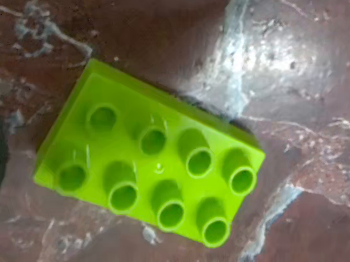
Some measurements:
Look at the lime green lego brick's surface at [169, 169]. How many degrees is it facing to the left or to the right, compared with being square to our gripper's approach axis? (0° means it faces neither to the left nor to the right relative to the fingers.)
19 degrees right
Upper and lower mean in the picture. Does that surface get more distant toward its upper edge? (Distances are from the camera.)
no
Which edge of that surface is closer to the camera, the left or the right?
left
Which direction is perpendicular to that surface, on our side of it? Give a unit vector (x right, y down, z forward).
[0.27, 0.51, -0.82]
